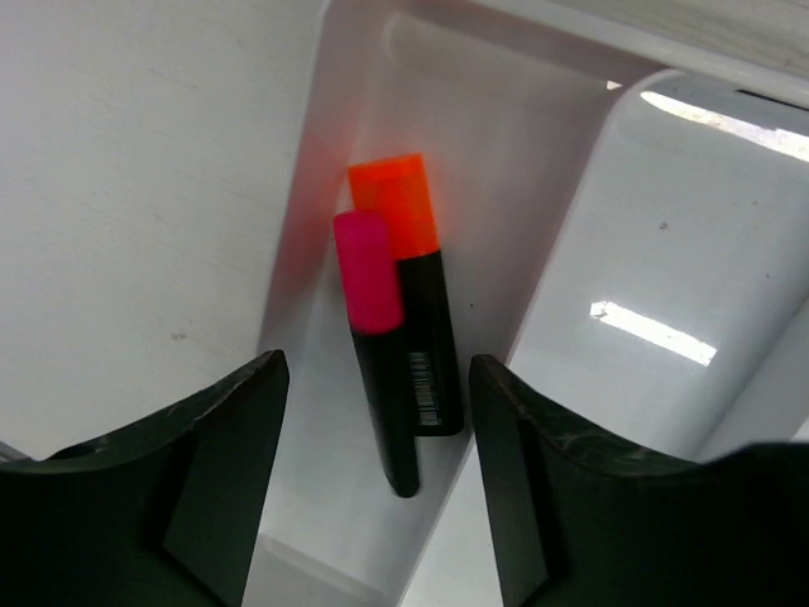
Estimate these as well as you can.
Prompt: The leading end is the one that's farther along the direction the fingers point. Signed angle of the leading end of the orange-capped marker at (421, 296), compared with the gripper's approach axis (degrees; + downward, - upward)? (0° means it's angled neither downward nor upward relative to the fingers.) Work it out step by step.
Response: Ends: upper (395, 156); lower (447, 434)
Axis, lower to upper (right, down, forward): [-0.19, -0.93, -0.32]
Fingers: [0.00, -0.77, 0.64]
Result: -59

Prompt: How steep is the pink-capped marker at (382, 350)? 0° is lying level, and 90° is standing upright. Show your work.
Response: Ends: upper (357, 210); lower (408, 496)
Axis, lower to upper (right, down, forward): [-0.14, -0.93, -0.35]
Up: [-0.28, 0.33, -0.90]
Result: 3°

